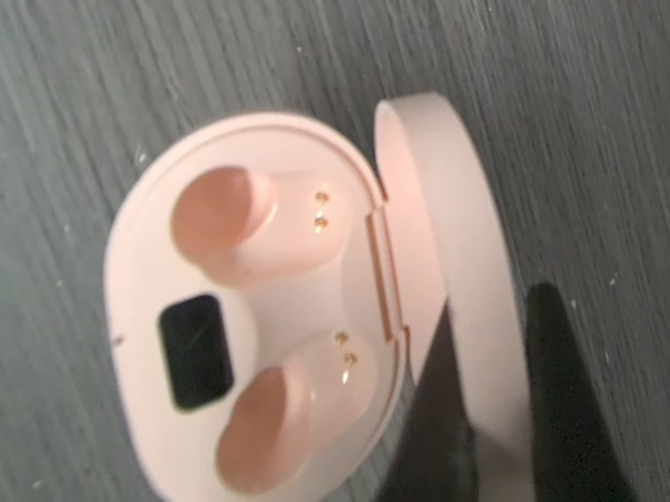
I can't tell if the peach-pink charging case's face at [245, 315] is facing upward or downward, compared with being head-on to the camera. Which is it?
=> down
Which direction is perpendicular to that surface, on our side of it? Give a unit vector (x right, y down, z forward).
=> [0.21, 0.28, -0.94]
